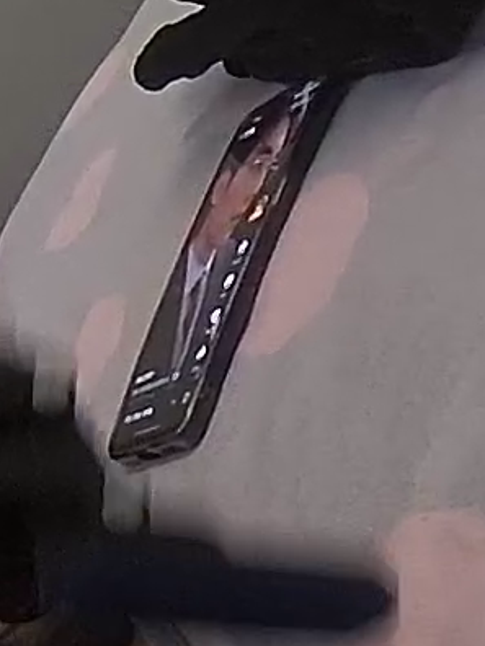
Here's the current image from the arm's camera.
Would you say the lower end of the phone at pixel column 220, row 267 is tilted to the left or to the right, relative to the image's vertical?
to the left
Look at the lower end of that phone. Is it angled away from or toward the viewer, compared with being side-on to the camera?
toward the viewer
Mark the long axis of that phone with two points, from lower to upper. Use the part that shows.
column 147, row 475 and column 312, row 66
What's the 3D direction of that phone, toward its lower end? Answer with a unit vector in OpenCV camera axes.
(-0.33, 0.87, -0.37)
